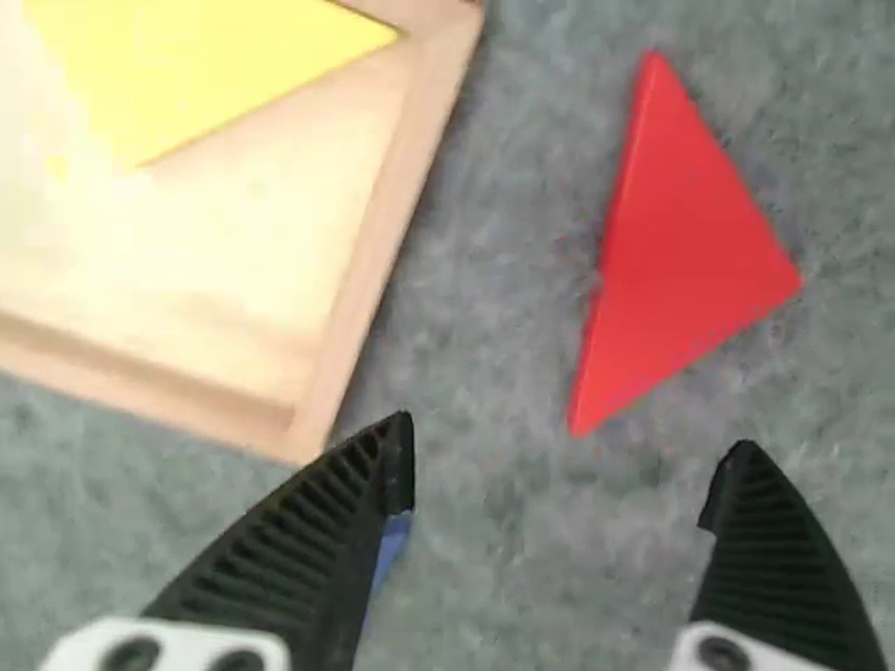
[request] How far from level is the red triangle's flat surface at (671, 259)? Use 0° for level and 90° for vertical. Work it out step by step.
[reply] Normal (right, down, forward): x=-0.02, y=0.39, z=-0.92
Up: x=0.00, y=0.41, z=-0.91
Result: 2°
